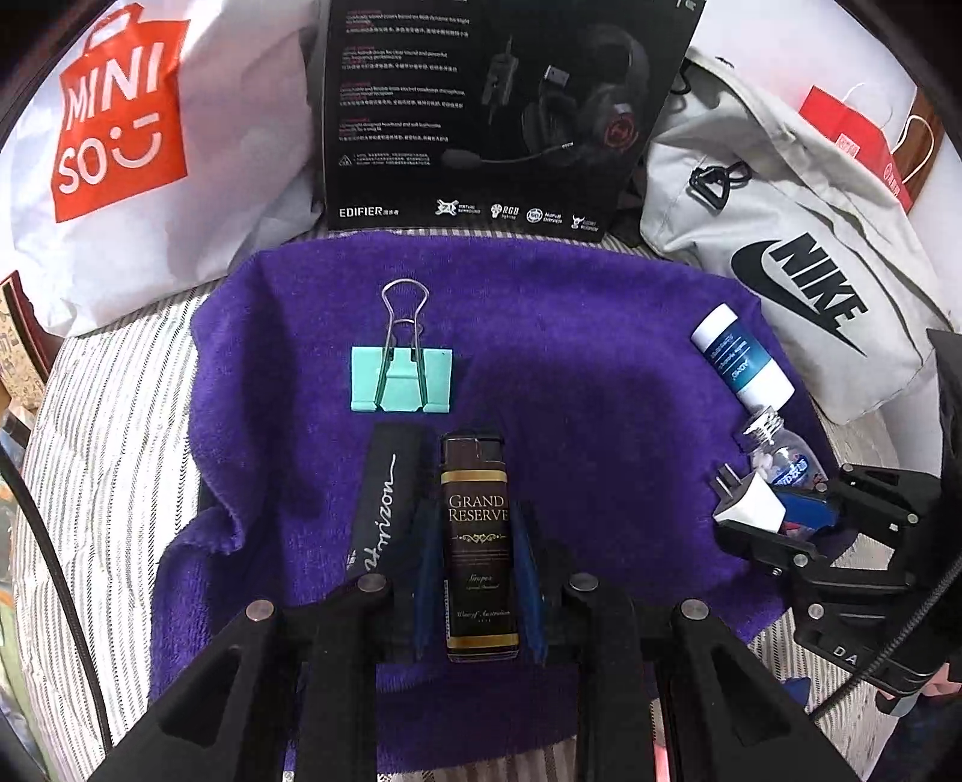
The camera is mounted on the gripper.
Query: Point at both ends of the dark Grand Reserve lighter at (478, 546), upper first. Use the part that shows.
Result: (474, 430) and (483, 660)
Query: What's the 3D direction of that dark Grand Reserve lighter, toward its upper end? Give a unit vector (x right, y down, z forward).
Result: (-0.04, -0.84, 0.54)
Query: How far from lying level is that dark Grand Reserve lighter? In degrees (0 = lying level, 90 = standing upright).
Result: 1 degree.
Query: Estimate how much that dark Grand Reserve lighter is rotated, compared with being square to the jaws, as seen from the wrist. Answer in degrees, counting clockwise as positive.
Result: -3
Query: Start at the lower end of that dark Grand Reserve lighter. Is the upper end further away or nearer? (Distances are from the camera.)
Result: Further away.
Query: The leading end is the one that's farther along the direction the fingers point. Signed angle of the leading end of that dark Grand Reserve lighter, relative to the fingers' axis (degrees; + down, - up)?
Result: -46
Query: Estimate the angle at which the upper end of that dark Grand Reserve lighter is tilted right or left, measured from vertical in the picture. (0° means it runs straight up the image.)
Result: 2 degrees left.
